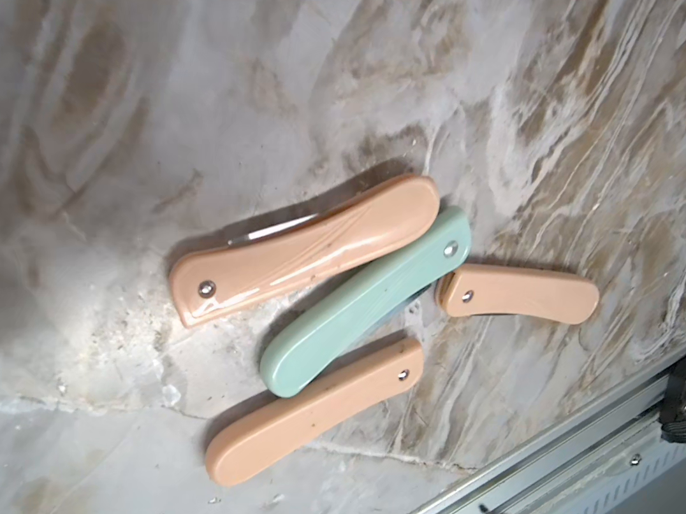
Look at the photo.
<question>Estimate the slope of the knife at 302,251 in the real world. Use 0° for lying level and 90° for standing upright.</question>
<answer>2°</answer>
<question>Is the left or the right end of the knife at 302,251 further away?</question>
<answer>The right end</answer>
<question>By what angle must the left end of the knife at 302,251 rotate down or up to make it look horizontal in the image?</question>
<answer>Turn it 22° up</answer>
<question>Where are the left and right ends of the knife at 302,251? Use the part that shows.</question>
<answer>174,302 and 439,197</answer>
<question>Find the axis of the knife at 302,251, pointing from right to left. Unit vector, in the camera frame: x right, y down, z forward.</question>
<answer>x=-0.87, y=0.33, z=-0.36</answer>
